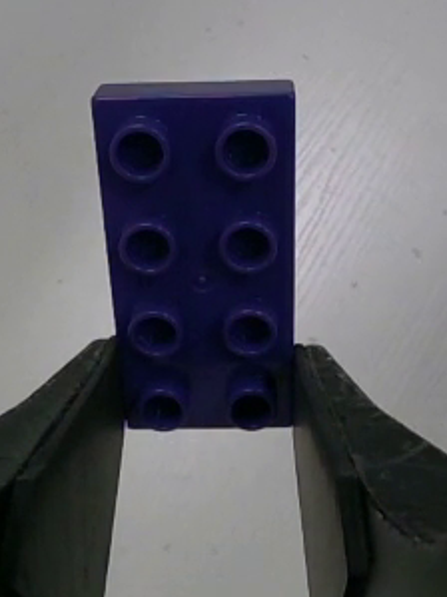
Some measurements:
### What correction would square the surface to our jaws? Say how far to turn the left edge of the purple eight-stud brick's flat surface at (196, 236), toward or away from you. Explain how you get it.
Normal (right, down, forward): x=0.03, y=0.45, z=-0.89
Line between the fingertips: x=1.00, y=-0.01, z=-0.02
Result: turn it away from me by 3°

